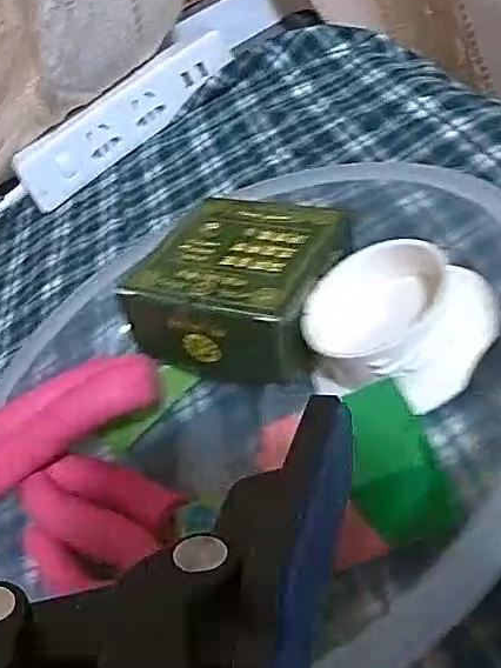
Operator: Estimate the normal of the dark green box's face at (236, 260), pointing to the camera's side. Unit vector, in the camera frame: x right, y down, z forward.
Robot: (-0.22, -0.74, -0.64)
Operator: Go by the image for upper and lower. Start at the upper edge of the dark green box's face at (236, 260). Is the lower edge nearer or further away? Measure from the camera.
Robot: Nearer.
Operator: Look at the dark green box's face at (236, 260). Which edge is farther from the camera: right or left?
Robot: Left.
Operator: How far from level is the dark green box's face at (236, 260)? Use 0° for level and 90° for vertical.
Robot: 16°.
